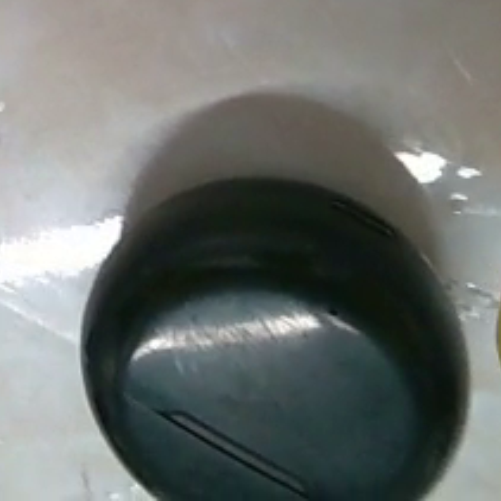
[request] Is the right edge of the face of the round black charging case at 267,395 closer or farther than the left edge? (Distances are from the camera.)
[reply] Closer
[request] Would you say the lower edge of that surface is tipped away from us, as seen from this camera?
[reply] Yes
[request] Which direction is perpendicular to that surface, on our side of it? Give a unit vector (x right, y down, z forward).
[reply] (-0.12, 0.50, -0.86)
